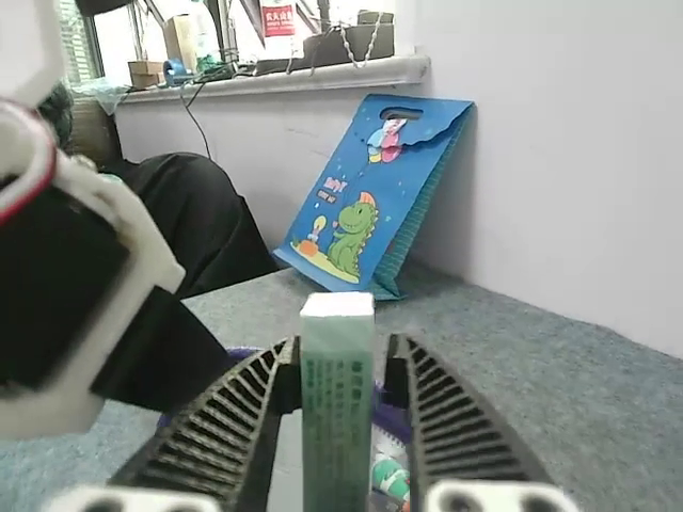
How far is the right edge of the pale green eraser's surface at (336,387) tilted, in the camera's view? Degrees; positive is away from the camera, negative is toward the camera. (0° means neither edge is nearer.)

-3

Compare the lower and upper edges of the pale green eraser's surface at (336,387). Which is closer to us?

the upper edge

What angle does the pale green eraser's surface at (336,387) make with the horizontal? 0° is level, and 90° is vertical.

87°

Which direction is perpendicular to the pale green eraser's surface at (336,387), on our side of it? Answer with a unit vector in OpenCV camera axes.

(-0.04, 0.30, -0.95)

